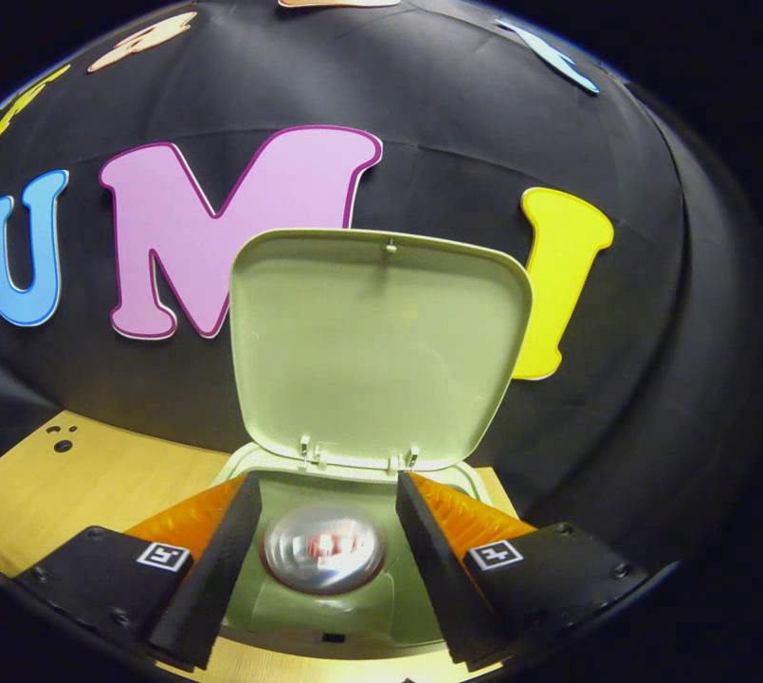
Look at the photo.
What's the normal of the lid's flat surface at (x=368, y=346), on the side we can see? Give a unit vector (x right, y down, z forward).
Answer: (0.07, 0.36, -0.93)
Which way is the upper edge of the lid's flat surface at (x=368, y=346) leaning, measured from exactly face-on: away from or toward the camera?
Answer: Toward
